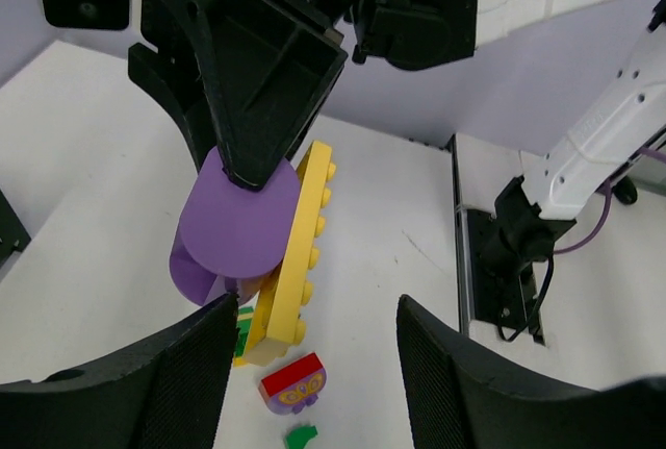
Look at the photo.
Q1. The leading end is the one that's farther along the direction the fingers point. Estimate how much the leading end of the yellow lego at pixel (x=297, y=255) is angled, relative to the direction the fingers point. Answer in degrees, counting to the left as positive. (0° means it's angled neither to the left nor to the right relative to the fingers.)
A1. -10

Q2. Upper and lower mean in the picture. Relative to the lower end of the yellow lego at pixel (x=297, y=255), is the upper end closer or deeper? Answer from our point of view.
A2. deeper

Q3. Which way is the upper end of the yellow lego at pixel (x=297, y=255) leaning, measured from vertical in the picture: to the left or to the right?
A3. right

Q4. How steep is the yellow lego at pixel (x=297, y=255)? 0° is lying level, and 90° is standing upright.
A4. 6°

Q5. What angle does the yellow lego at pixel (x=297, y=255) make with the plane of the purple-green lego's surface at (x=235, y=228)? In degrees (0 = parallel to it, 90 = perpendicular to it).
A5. 1°

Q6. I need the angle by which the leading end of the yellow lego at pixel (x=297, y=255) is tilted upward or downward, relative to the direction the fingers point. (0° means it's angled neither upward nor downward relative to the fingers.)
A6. up by 8°

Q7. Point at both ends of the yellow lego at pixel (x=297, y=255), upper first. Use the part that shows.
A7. (x=327, y=144) and (x=266, y=367)

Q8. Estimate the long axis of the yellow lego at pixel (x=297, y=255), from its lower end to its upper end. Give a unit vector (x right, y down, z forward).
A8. x=0.18, y=-0.80, z=0.57

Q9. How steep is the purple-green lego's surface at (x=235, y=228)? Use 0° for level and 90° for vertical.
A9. 13°

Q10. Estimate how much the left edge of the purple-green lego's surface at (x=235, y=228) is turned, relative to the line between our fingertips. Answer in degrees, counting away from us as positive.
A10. -24

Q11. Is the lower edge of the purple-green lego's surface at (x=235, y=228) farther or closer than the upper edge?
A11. closer

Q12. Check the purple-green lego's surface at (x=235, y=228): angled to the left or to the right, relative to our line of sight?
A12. right

